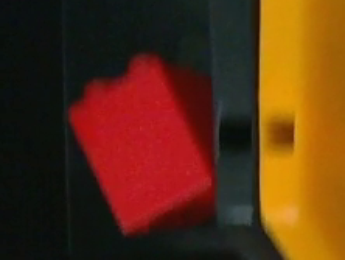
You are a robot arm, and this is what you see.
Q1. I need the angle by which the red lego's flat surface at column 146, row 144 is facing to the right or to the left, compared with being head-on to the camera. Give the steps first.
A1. Normal (right, down, forward): x=-0.56, y=-0.09, z=-0.82
Result: left by 36 degrees

